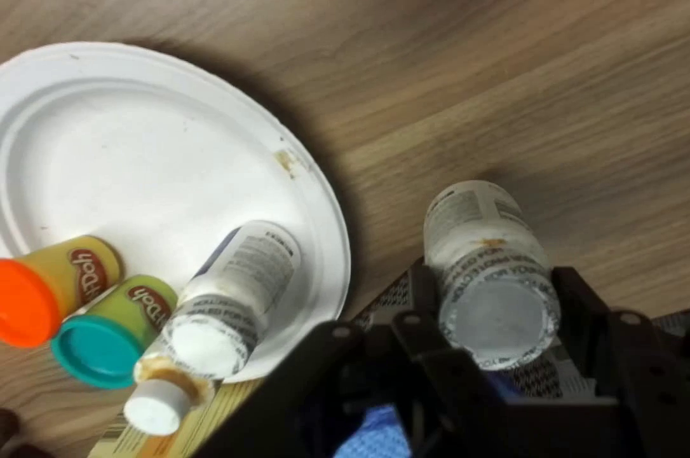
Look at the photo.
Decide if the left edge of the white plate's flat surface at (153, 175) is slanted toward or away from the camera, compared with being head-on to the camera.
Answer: Away
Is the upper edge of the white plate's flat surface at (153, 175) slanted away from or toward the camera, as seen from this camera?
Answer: Toward
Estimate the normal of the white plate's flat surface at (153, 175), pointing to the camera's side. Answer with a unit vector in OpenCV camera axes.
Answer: (-0.19, 0.51, -0.84)
